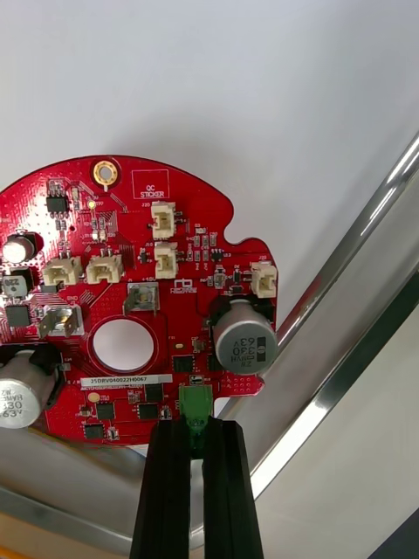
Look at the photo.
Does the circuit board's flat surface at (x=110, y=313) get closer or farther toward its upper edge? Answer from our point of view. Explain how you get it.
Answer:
Normal (right, down, forward): (0.10, 0.31, -0.94)
Result: Closer
